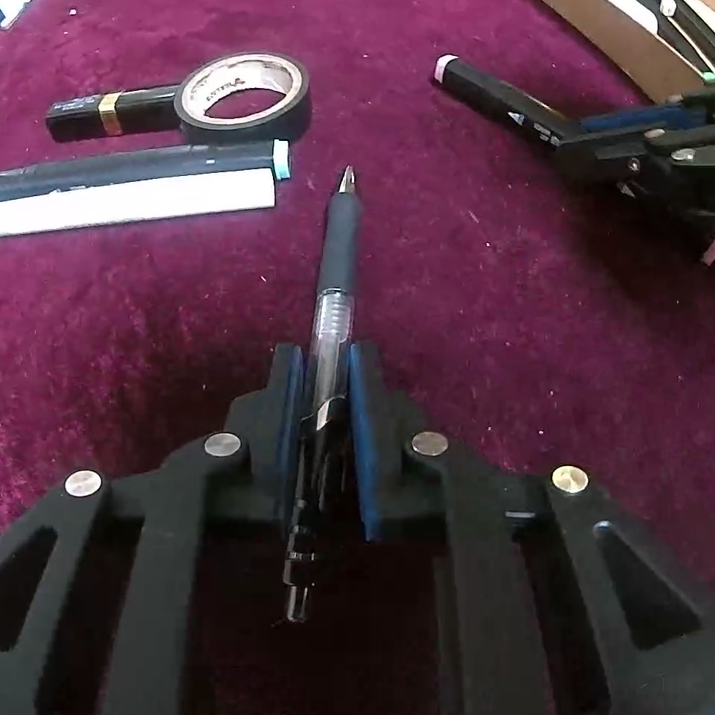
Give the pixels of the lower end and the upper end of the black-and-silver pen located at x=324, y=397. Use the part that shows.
x=299, y=622 and x=346, y=166
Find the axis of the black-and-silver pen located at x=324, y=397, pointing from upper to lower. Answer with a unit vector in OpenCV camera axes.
[-0.06, 0.91, -0.40]
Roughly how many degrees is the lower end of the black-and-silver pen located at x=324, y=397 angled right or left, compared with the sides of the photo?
6° left.
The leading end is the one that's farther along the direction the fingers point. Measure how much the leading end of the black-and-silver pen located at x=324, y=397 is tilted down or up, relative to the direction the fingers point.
36° up.
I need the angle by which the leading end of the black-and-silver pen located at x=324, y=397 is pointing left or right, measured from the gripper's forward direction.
7° right.
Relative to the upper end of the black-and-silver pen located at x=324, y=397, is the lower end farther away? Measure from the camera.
No.
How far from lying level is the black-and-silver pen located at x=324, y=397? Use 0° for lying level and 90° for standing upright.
3°.
